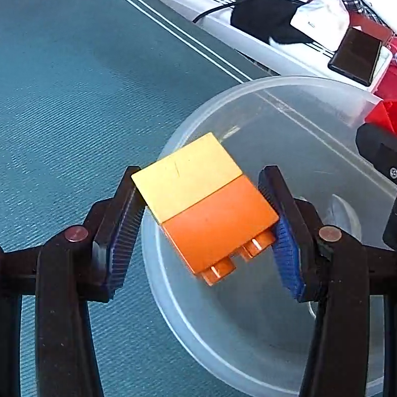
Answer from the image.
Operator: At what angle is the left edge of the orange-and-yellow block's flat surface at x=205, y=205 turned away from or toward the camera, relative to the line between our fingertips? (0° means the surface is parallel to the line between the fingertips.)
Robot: away by 1 deg
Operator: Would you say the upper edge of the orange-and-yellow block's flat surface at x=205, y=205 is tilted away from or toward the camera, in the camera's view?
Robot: away
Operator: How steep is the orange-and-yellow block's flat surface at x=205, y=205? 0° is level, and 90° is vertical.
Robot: 9 deg
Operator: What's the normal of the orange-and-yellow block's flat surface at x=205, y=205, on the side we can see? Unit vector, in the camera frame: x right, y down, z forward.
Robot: x=0.00, y=-0.30, z=-0.95
